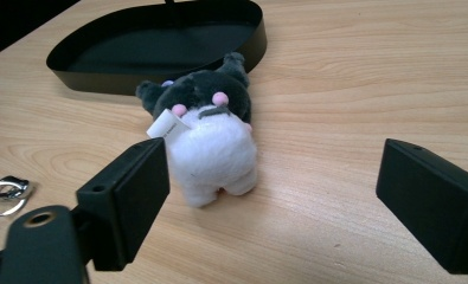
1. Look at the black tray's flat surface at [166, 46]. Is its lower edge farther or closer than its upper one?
closer
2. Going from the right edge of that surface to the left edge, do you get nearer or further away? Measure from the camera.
further away
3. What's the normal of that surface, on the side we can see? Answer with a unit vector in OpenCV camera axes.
[-0.28, -0.61, -0.74]
